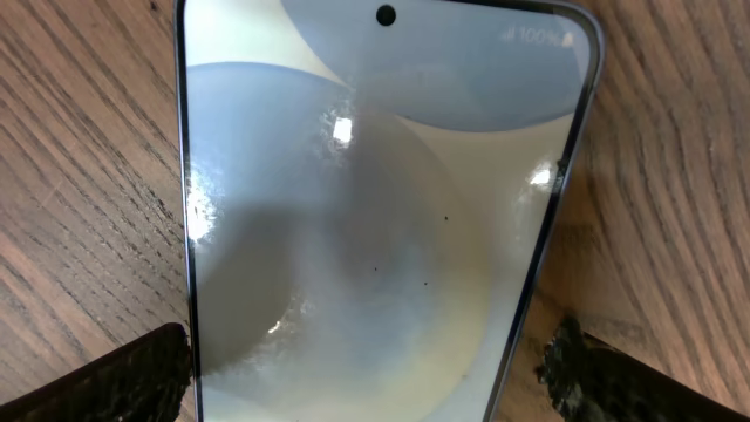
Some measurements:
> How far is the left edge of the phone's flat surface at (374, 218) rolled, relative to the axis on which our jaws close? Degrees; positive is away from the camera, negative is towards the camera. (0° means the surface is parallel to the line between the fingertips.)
2
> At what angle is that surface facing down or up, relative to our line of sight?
21 degrees down
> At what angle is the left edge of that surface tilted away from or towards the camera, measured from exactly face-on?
3 degrees away from the camera
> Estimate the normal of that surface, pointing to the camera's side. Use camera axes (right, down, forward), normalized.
(-0.04, 0.34, -0.94)
